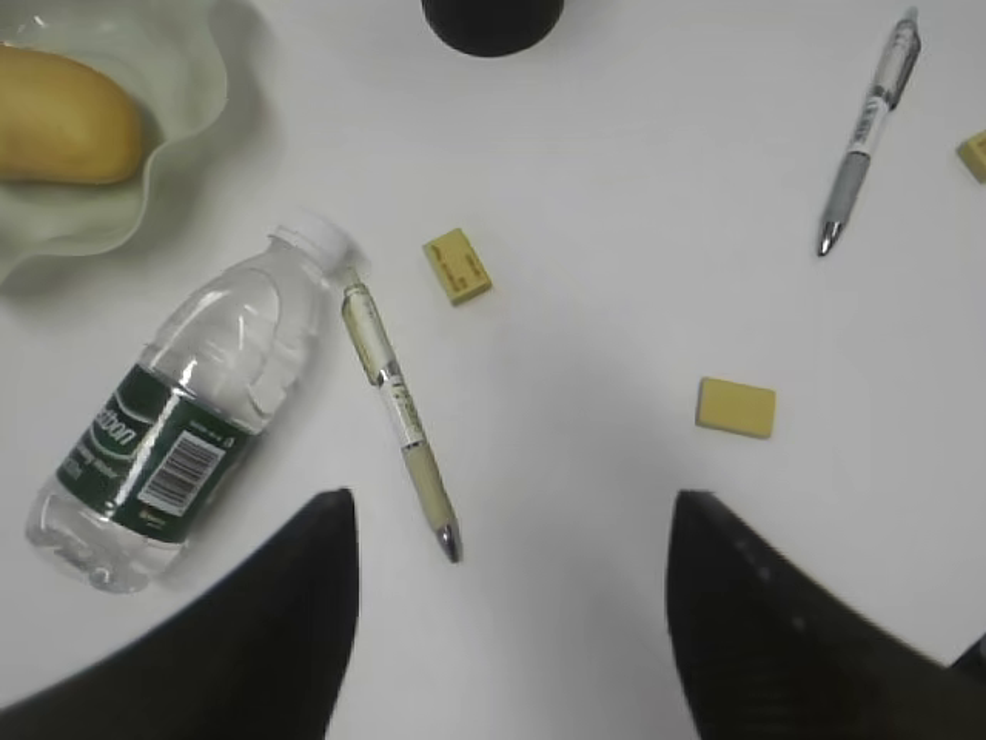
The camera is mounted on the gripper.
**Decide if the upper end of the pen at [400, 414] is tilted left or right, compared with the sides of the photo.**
left

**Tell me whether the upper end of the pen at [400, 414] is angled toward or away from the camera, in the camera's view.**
away from the camera

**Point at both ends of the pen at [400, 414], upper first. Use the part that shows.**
[343, 270] and [459, 561]

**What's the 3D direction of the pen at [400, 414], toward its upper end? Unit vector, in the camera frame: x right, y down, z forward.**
x=-0.39, y=-0.89, z=0.23

